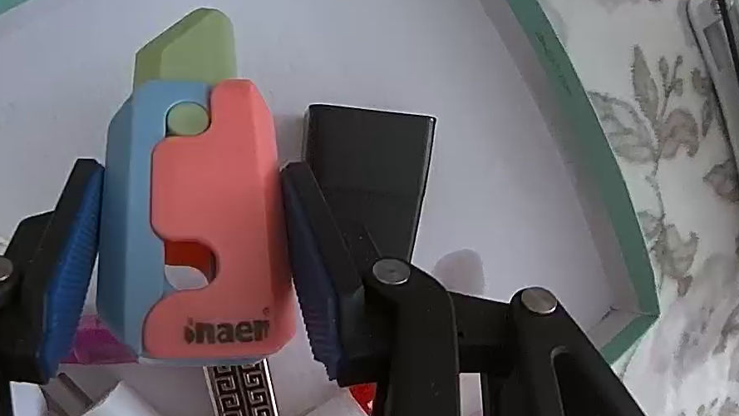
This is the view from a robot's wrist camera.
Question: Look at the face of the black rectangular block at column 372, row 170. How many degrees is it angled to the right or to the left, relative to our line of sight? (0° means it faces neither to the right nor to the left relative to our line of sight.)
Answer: right by 12 degrees

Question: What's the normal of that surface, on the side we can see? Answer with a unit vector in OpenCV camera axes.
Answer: (0.21, 0.12, -0.97)

